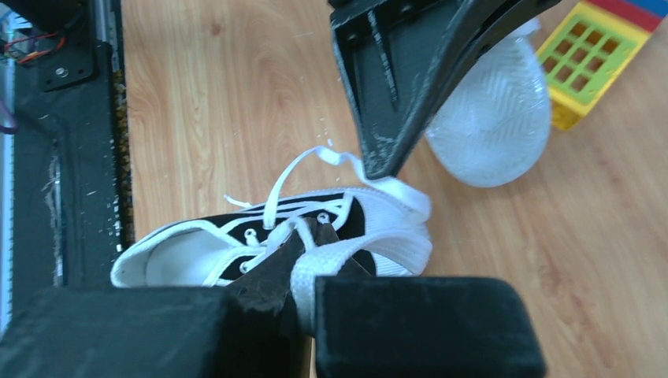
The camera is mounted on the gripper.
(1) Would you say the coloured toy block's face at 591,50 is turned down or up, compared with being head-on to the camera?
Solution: Up.
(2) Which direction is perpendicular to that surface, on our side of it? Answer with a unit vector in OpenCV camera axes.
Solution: [-0.11, -0.25, -0.96]
